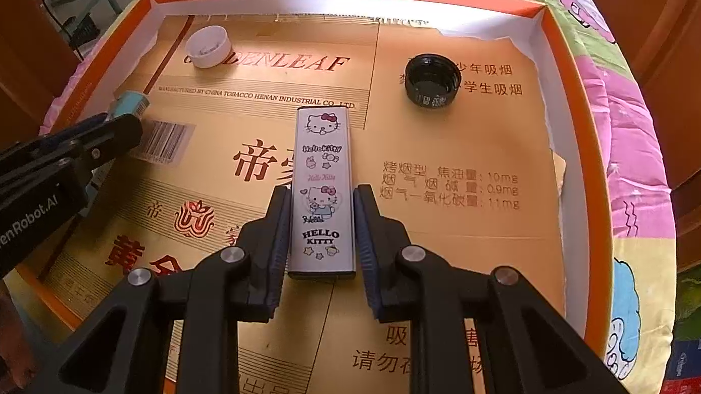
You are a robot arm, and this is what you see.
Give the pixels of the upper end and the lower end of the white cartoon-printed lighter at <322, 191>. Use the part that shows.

<323, 105> and <321, 275>

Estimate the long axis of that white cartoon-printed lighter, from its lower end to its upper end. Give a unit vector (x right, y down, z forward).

(-0.03, -0.93, 0.37)

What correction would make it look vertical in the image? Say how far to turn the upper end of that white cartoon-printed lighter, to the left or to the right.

turn it 1 degree to the left

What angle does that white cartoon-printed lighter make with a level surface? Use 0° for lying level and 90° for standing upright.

2 degrees

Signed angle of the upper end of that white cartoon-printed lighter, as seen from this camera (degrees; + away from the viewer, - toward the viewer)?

25

